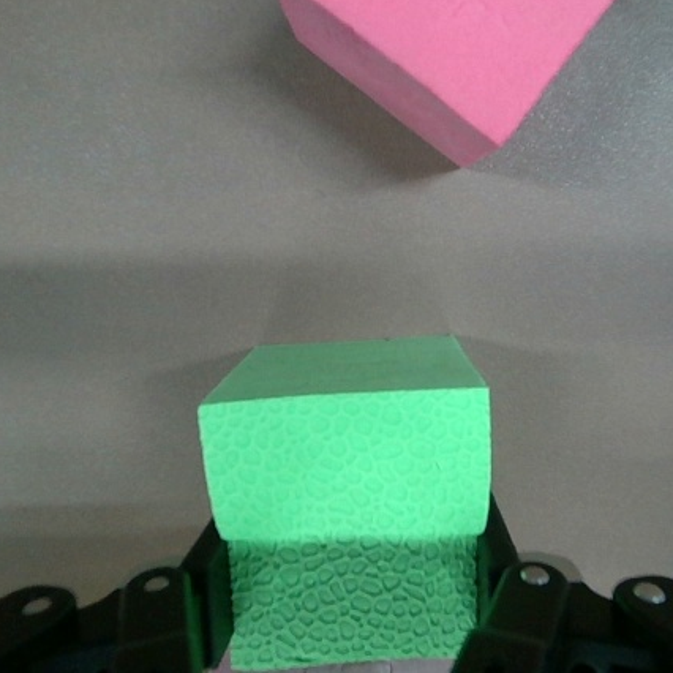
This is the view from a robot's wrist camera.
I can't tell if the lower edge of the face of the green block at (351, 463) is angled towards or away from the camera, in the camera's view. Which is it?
away
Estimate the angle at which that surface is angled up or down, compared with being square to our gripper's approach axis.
1° down
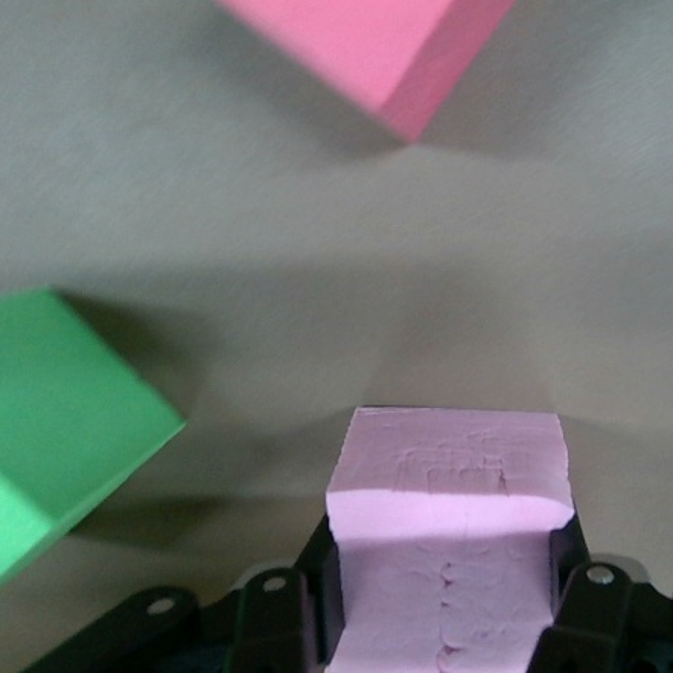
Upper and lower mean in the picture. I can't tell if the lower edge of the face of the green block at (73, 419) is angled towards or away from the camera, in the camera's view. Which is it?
towards
